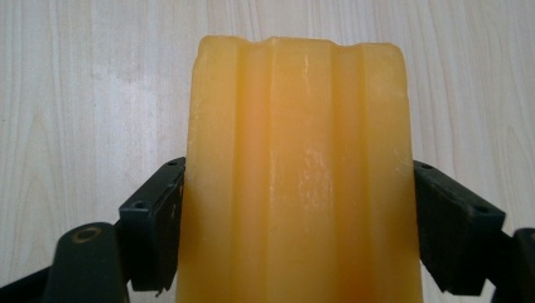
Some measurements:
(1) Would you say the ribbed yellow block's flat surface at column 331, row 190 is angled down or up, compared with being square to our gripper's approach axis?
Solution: Up.
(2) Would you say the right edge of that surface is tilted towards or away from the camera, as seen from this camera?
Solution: Away.
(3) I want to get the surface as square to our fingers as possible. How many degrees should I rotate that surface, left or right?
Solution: Turn it left by 4°.
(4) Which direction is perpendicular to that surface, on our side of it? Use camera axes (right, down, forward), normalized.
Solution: (0.07, -0.15, -0.99)
